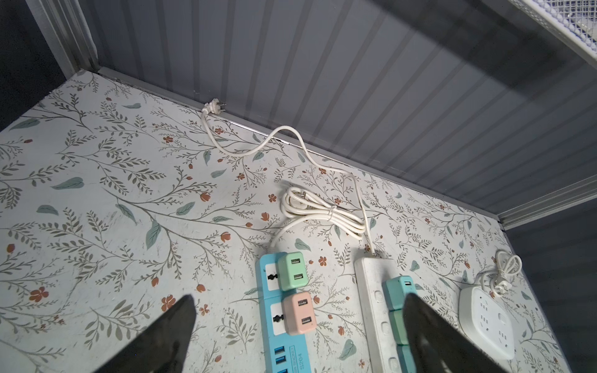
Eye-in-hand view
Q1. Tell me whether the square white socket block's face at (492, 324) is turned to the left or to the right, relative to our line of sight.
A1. Right

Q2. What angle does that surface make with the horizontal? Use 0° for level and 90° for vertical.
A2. 1 degree

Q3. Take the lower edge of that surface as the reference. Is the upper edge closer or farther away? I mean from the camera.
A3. Farther away

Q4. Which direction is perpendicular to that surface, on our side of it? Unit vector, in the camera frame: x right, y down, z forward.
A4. x=0.34, y=-0.52, z=-0.78

